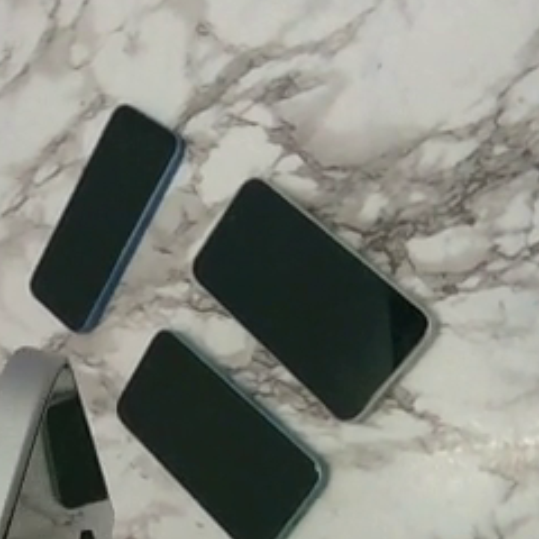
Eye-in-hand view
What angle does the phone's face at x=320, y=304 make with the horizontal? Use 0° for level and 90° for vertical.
2°
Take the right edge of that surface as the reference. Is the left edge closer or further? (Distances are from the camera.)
Further
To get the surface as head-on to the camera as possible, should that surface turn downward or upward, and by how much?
Turn it downward by 8°
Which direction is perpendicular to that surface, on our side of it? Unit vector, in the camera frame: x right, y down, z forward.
x=-0.55, y=-0.15, z=-0.82
